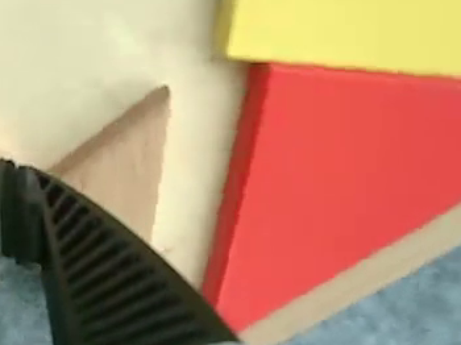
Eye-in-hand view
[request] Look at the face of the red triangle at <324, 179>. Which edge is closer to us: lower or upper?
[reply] upper
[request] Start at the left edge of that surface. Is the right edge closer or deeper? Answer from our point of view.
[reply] deeper
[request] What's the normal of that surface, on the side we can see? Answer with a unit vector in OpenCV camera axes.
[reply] [0.25, 0.52, -0.82]
